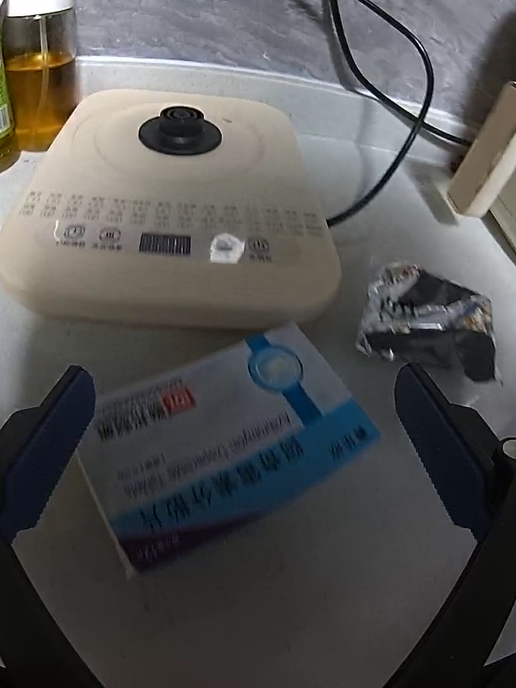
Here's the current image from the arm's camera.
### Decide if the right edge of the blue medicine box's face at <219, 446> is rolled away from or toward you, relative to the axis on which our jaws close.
away

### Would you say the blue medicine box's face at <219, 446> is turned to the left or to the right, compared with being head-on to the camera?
right

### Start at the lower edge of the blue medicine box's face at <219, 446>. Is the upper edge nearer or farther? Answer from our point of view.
farther

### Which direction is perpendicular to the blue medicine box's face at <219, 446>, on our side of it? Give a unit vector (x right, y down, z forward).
x=0.22, y=-0.53, z=-0.82

